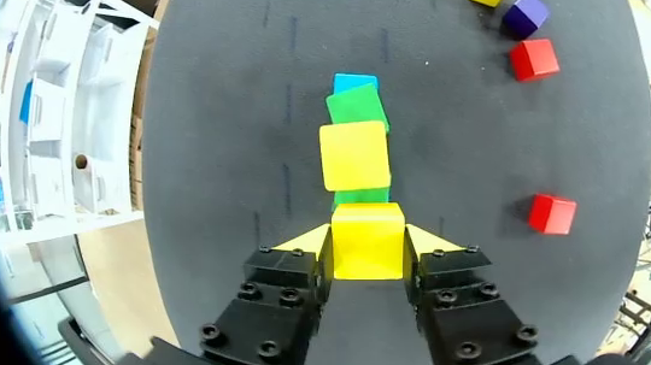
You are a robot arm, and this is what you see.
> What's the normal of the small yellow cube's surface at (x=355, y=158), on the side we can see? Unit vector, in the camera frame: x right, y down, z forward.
x=-0.22, y=0.11, z=-0.97
